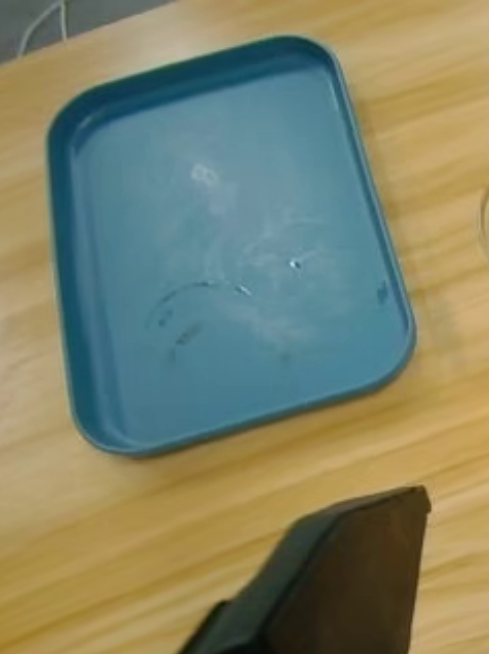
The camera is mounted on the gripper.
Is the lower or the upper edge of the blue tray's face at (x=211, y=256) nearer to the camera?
Lower.
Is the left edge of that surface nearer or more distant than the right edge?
More distant.
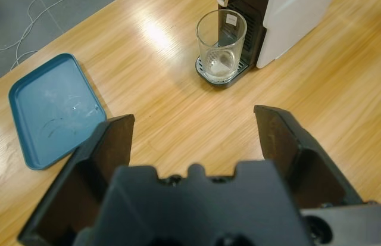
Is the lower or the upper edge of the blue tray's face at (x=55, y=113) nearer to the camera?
Lower.
